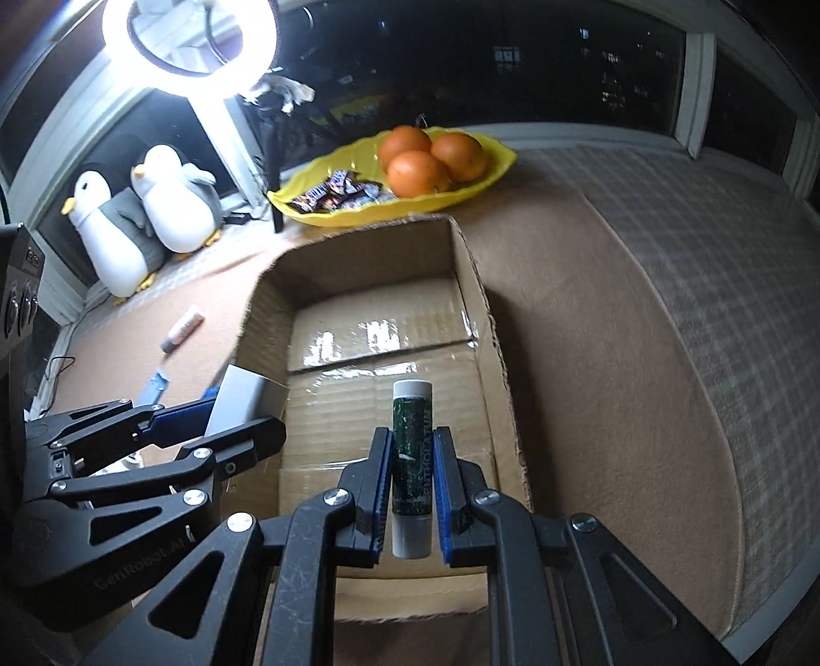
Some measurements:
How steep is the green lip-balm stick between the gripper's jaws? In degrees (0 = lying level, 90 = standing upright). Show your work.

Ends: lower 411,558; upper 412,379
Axis, upper to lower (right, down, forward): x=-0.01, y=0.95, z=-0.31
Up: x=-0.18, y=-0.56, z=-0.81
Result: 16 degrees.

